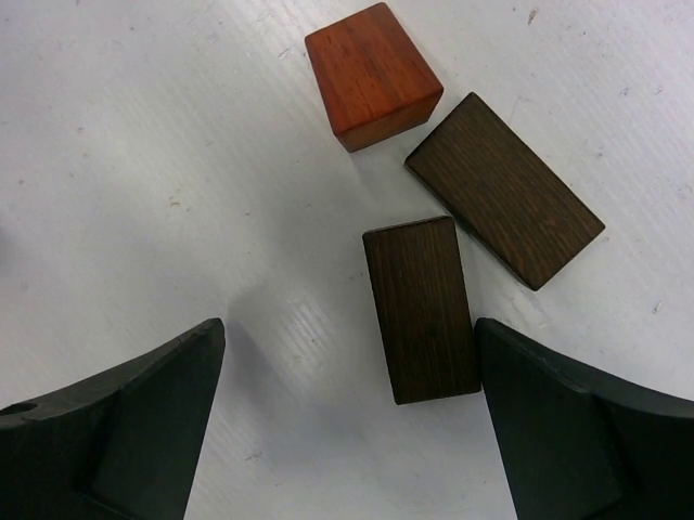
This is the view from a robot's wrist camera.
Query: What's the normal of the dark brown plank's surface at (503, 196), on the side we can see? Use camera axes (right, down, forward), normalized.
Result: [-0.10, 0.13, -0.99]
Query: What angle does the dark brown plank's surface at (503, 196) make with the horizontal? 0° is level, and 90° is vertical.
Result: 1 deg
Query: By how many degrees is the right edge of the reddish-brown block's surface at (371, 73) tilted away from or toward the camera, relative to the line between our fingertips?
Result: 17 deg toward
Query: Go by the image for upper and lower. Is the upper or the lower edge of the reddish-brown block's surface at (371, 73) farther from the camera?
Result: upper
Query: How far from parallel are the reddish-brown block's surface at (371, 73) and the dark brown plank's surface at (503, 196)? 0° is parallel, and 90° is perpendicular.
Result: 43 deg
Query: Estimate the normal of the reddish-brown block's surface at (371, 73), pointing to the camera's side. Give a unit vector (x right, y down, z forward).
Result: [-0.31, -0.55, -0.78]
